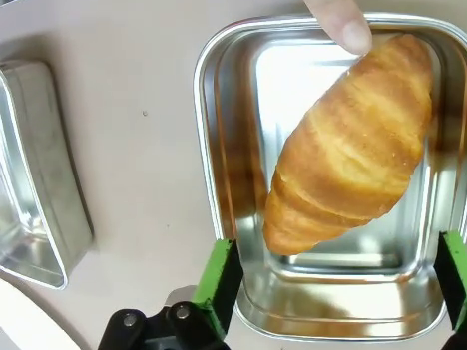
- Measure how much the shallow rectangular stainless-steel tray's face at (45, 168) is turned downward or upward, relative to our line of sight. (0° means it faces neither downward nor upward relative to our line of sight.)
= 0°
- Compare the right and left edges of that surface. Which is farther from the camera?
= right
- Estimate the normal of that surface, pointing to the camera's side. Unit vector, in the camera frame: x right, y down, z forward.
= x=0.98, y=-0.01, z=-0.21
